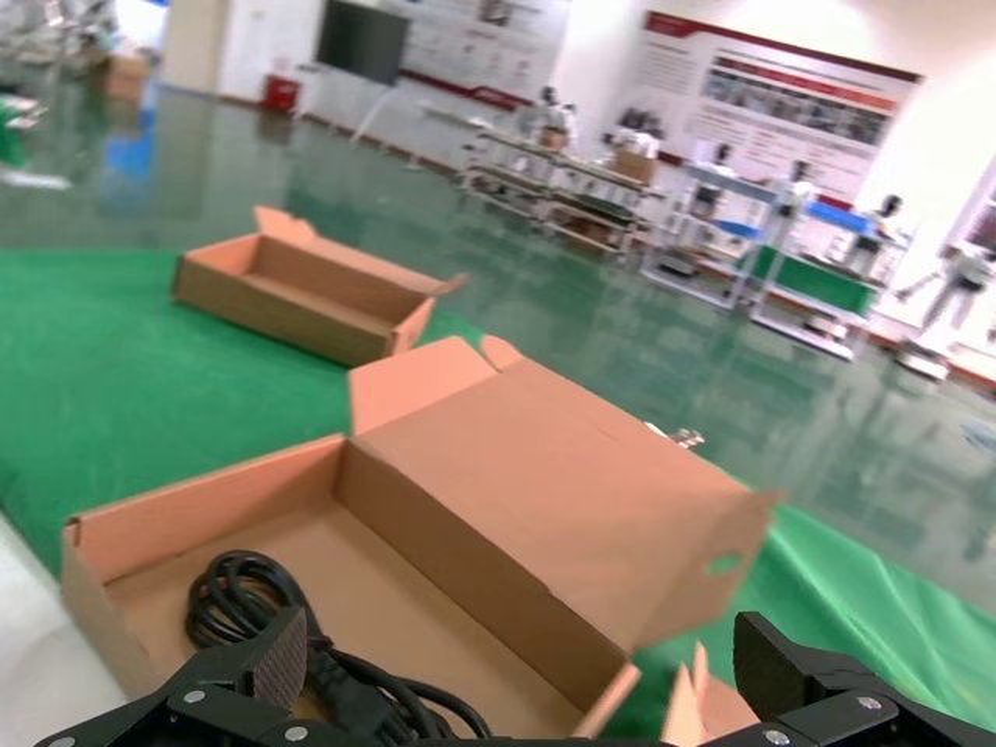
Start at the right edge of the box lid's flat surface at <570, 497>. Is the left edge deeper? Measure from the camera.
No

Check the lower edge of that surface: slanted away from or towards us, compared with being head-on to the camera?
Towards

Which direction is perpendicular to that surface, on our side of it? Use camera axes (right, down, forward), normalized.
x=0.24, y=-0.85, z=-0.46

